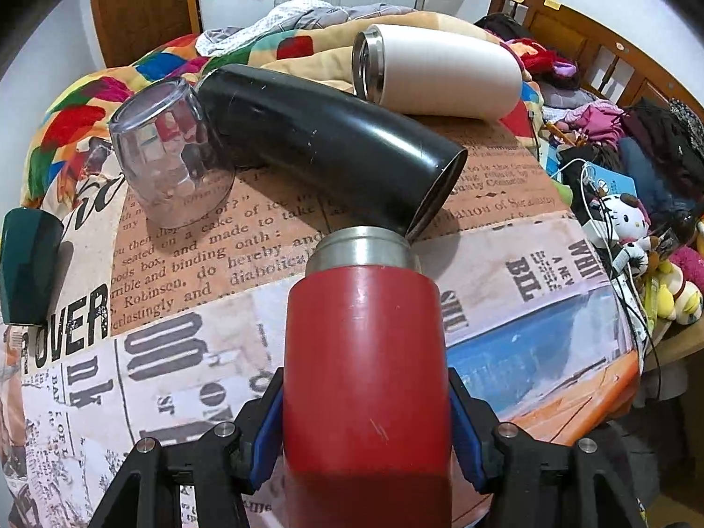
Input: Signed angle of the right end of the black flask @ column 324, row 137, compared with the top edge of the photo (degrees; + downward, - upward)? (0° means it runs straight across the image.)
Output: 26
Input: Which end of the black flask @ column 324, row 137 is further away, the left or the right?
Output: Left
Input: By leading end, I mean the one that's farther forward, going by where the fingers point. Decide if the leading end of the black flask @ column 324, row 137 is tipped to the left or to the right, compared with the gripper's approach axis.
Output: Left
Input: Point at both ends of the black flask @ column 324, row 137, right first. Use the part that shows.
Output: column 442, row 206 and column 199, row 88
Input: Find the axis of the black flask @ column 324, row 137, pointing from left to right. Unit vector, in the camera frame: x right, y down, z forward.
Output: x=0.77, y=0.58, z=-0.28
